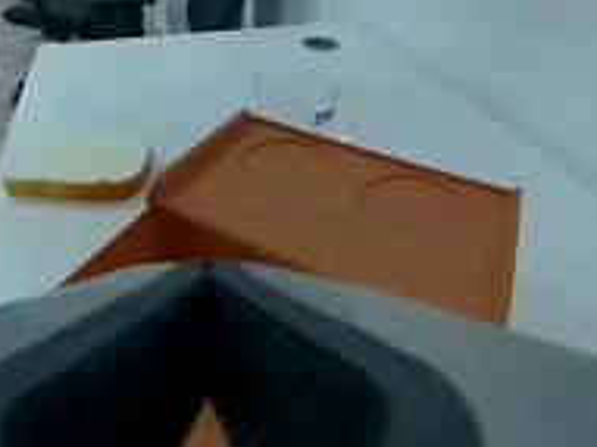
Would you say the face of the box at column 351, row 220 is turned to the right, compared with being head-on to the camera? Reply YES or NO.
YES

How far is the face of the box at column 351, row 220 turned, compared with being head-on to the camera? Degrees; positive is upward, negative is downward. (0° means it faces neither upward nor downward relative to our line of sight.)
48

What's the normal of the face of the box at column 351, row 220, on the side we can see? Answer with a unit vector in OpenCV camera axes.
[0.08, -0.73, -0.68]

